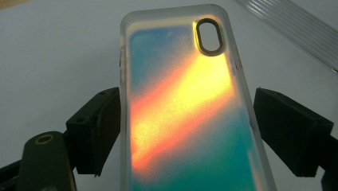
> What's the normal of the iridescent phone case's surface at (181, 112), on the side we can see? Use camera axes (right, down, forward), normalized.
x=-0.03, y=-0.34, z=-0.94
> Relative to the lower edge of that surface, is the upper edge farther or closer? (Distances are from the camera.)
Farther
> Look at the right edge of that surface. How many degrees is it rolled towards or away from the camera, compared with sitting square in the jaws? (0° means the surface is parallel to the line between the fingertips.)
Towards the camera by 2°
